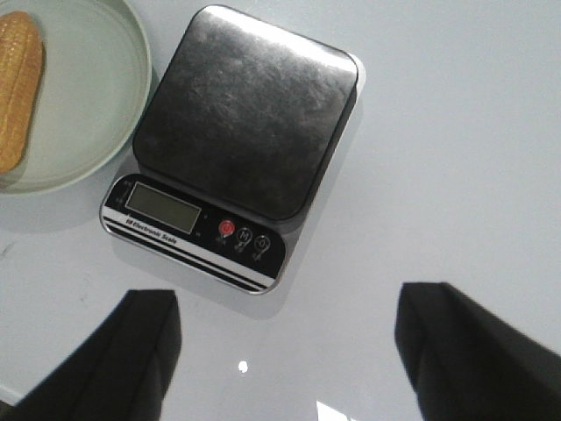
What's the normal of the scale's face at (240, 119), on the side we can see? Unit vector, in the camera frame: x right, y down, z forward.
x=-0.01, y=-0.14, z=-0.99
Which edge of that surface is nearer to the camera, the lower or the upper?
Lower
